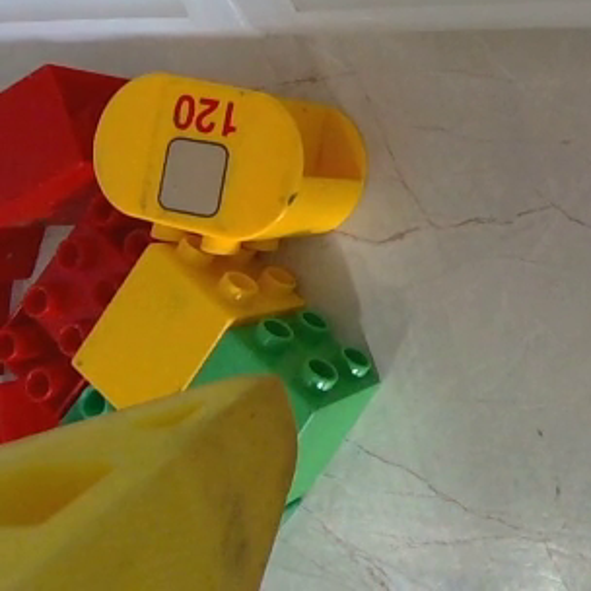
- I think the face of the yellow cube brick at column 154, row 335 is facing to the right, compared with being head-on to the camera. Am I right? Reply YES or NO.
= NO
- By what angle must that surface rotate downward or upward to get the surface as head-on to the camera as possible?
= Turn it upward by 9°.
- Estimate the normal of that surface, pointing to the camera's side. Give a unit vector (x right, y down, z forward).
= x=-0.57, y=0.08, z=-0.82
